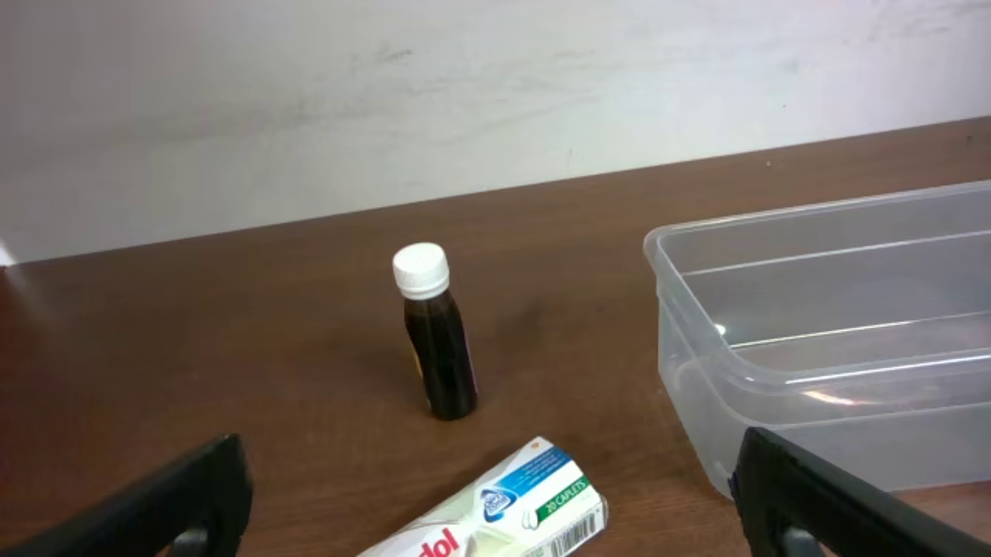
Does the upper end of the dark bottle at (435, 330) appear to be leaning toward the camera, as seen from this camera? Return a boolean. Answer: true
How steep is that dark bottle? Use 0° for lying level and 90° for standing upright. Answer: 84 degrees
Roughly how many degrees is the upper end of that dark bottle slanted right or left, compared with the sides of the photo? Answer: left by 14 degrees
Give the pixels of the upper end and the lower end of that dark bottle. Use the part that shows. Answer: (414, 244) and (457, 418)
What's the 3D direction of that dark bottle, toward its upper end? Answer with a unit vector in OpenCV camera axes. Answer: x=-0.15, y=-0.88, z=-0.46
